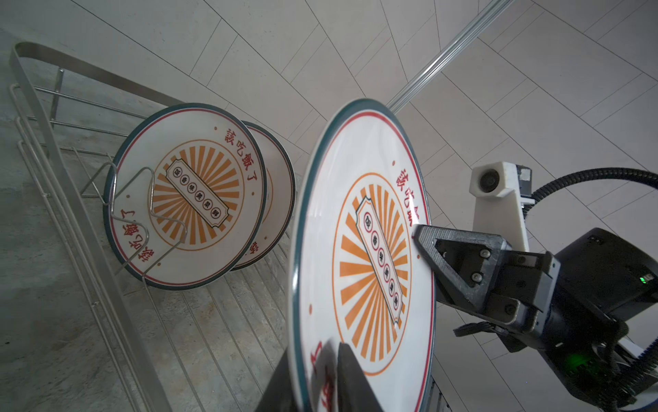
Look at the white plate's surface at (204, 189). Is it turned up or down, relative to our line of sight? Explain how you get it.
Normal (right, down, forward): (-0.07, -0.18, -0.98)
Result: Up
